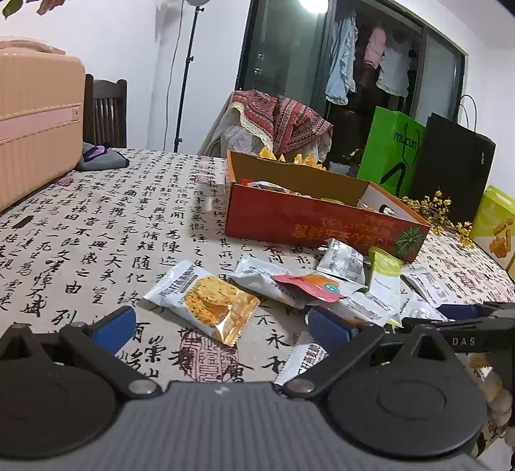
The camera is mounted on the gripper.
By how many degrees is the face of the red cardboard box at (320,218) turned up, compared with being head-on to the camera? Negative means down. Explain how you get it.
Normal (right, down, forward): (0.11, 0.52, -0.85)
Result: -30
